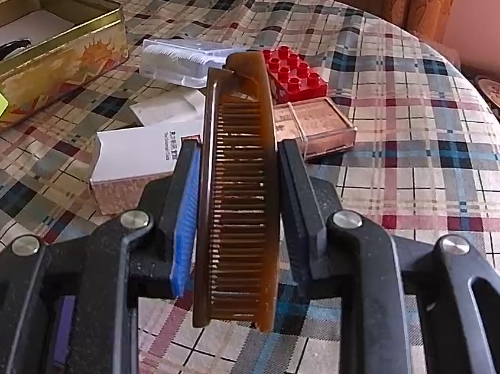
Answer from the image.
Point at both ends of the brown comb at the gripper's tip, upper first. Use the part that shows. 237,52 and 236,331
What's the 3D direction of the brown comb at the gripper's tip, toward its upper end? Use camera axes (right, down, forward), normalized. [-0.02, -0.90, 0.43]
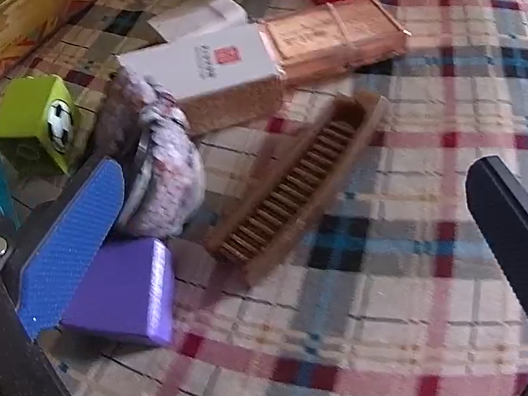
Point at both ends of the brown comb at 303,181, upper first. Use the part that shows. 373,89 and 229,269
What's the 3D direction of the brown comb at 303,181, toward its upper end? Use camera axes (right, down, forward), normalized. [0.61, -0.73, 0.31]
